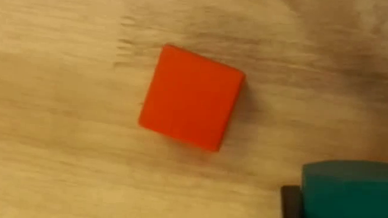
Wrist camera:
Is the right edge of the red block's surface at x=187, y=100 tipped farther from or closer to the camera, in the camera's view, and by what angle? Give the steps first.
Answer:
Normal (right, down, forward): (-0.15, 0.01, -0.99)
Result: closer by 9 degrees
